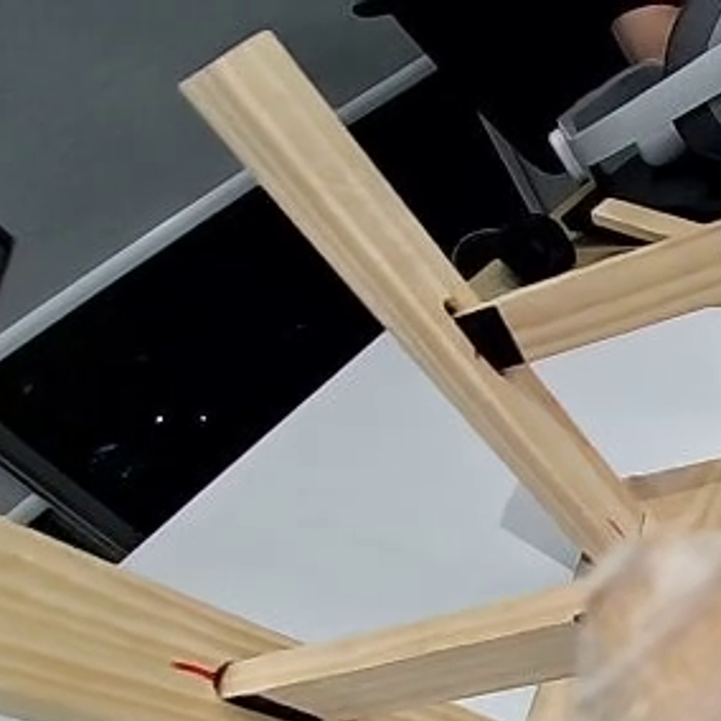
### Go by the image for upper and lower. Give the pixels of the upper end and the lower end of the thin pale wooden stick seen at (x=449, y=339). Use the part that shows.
(x=215, y=60) and (x=621, y=543)

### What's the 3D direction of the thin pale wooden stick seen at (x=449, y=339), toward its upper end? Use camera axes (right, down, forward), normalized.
[-0.64, -0.71, -0.29]

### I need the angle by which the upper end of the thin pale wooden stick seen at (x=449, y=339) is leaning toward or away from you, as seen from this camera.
toward by 21°

